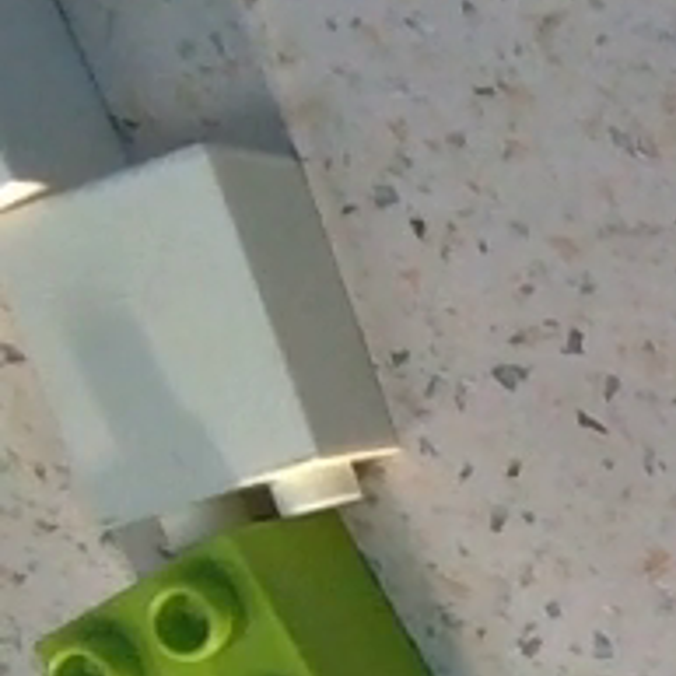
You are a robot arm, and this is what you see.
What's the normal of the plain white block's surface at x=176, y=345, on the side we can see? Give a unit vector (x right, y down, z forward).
[-0.58, 0.02, -0.81]
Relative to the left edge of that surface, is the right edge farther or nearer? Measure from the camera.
nearer
